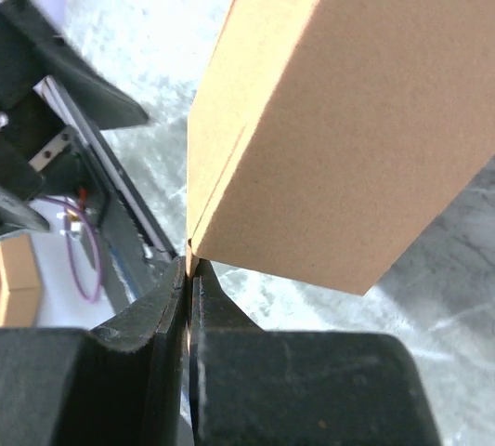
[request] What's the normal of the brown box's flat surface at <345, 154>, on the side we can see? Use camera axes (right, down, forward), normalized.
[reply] [0.11, 0.60, -0.79]
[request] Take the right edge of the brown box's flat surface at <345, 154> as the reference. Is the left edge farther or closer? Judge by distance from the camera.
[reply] closer
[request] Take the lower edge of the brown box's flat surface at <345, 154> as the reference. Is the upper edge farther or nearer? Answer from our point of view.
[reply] nearer
